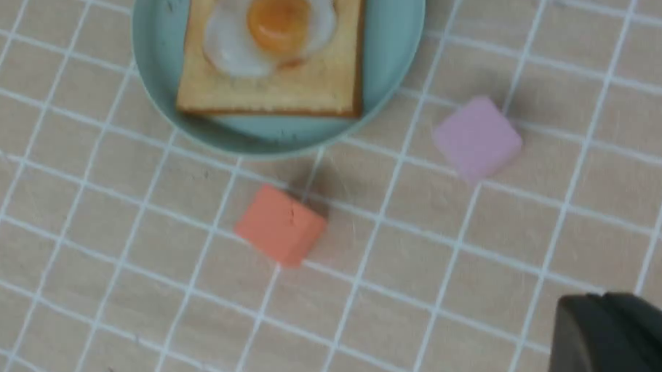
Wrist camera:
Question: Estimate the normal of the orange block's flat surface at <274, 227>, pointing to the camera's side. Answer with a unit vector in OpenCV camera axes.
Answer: [-0.21, -0.16, -0.96]

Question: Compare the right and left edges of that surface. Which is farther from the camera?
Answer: the left edge

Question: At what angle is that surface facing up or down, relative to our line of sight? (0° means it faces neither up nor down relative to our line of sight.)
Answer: 6° up

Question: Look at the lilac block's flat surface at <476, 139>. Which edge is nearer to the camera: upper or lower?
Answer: the lower edge

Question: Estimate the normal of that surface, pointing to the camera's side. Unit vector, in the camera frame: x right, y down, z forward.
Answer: [-0.22, -0.18, -0.96]

